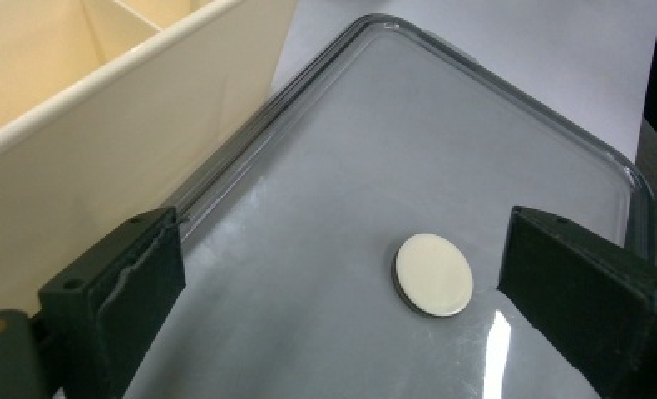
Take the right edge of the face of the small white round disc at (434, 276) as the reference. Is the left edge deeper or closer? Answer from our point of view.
closer
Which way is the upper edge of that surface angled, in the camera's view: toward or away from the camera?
away from the camera
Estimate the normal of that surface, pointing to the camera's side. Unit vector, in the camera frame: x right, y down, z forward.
[0.29, -0.45, -0.84]
